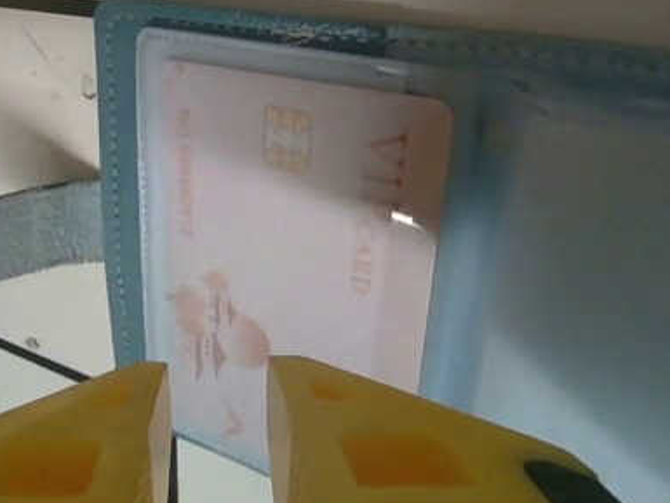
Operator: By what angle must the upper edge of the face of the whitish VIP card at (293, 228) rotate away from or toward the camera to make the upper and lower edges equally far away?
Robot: turn it away from the camera by 24°
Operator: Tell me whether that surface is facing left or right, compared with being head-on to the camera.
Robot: left
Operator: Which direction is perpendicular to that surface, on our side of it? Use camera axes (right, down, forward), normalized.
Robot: [-0.38, 0.40, -0.84]
